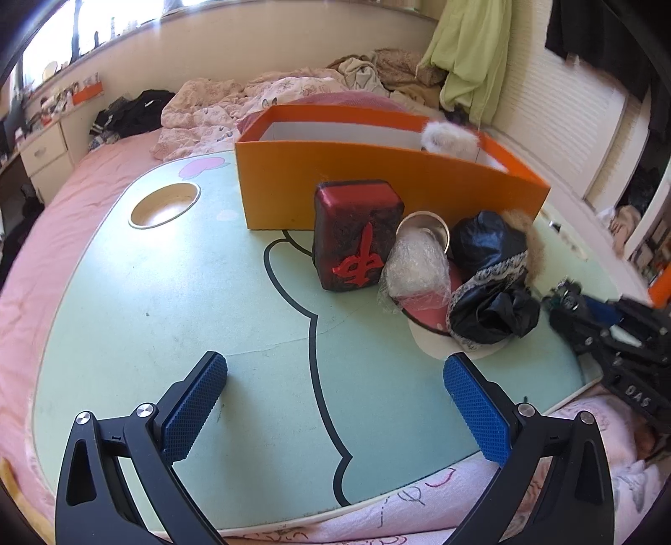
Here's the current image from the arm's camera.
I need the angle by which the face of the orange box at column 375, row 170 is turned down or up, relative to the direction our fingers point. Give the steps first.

Normal (right, down, forward): x=0.02, y=0.77, z=-0.63
Fingers: x=-0.02, y=-0.23, z=0.97
Result: down by 38 degrees

